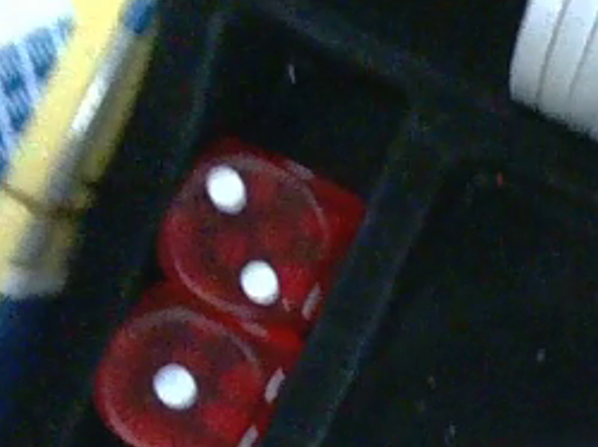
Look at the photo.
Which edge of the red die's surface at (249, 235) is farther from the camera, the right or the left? left
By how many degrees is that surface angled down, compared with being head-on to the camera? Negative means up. 3
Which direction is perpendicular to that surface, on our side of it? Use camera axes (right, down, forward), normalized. x=-0.20, y=0.04, z=-0.98
